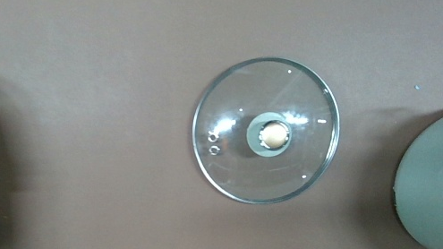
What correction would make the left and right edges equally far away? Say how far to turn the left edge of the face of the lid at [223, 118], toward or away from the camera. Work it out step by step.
Normal (right, down, forward): [0.15, 0.00, -0.99]
Result: turn it 9 degrees away from the camera
